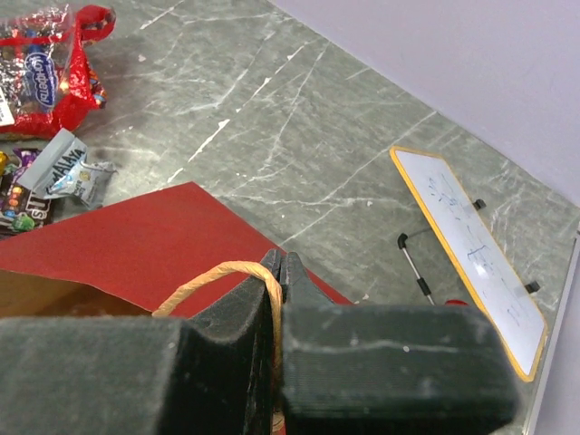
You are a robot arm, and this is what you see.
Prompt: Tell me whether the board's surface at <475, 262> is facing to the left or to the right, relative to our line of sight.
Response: Right

